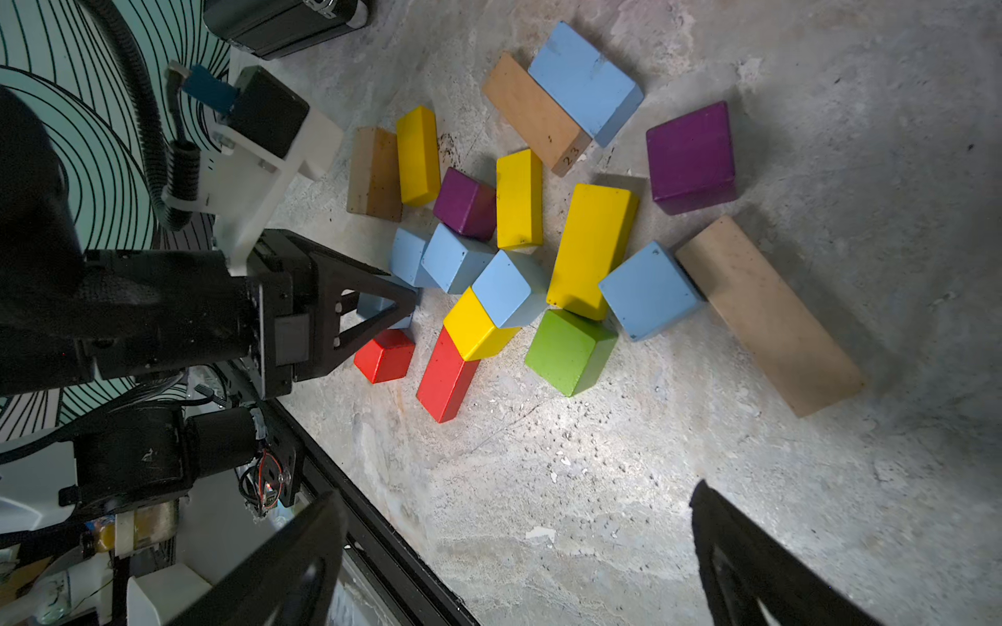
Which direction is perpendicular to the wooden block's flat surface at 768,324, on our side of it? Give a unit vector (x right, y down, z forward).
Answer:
x=-0.61, y=0.03, z=-0.79
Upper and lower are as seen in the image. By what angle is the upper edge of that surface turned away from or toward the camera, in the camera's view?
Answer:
toward by 3°
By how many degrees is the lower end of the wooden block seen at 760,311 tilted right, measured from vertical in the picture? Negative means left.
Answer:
38
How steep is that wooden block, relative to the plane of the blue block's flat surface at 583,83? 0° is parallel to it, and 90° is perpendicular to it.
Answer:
1°
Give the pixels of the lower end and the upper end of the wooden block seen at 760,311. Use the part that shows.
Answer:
833,403 and 698,233
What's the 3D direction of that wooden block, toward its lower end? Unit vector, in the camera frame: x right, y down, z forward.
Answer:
x=0.47, y=0.82, z=-0.32
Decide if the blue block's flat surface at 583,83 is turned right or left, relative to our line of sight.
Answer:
left
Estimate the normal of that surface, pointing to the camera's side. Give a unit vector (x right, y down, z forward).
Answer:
x=-0.60, y=0.01, z=-0.80
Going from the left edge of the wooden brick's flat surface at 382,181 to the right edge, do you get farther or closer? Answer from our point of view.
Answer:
farther
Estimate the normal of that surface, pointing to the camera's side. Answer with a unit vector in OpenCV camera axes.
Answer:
x=0.77, y=0.23, z=-0.59
